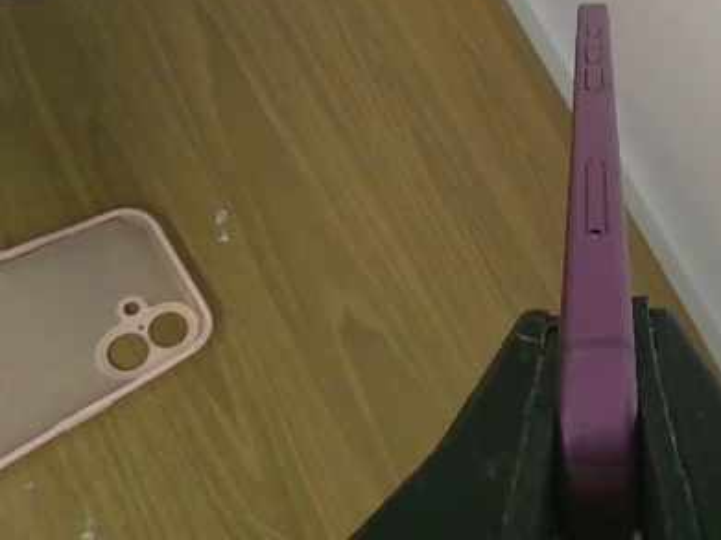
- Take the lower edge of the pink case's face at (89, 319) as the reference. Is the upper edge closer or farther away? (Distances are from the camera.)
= farther away
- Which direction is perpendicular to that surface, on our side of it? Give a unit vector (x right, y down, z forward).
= [0.36, -0.25, -0.90]
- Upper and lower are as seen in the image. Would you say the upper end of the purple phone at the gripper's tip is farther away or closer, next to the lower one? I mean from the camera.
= farther away
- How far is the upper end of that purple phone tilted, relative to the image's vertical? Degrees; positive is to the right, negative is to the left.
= -2
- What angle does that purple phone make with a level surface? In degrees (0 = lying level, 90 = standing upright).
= 24°
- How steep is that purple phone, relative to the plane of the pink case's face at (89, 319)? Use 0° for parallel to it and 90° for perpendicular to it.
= 24°
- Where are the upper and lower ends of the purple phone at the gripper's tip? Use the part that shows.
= (590, 4) and (604, 539)
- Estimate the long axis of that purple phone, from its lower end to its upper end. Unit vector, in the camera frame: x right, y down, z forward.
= [0.24, -0.65, 0.73]
